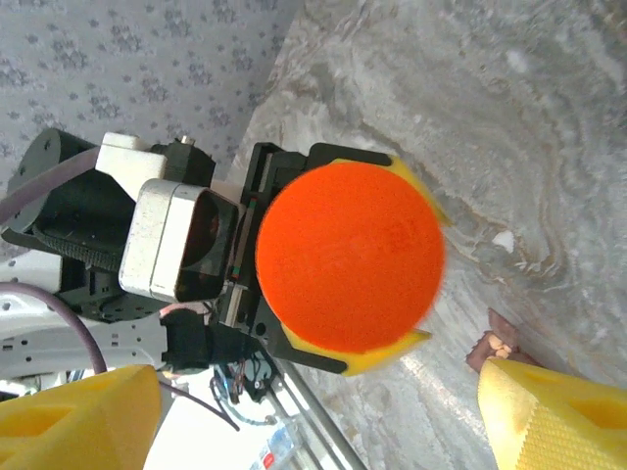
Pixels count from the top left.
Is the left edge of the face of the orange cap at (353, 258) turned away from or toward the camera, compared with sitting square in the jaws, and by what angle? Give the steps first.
Normal (right, down, forward): (-0.21, -0.06, -0.98)
Line between the fingertips: (1.00, -0.02, -0.01)
Result: away by 12°
